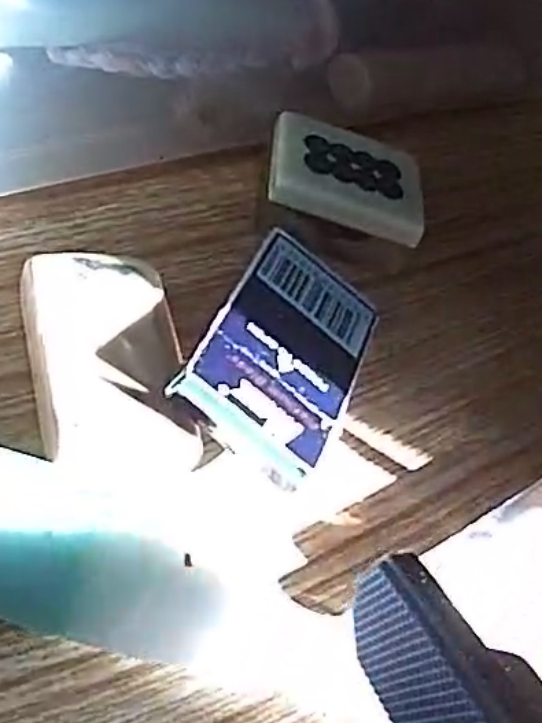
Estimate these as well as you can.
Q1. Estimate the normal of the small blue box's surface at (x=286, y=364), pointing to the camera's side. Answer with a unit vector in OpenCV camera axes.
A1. x=0.53, y=-0.53, z=-0.67

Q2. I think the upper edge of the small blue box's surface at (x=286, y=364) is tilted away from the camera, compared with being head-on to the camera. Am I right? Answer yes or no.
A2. yes

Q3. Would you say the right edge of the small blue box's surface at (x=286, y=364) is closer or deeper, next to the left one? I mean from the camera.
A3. deeper

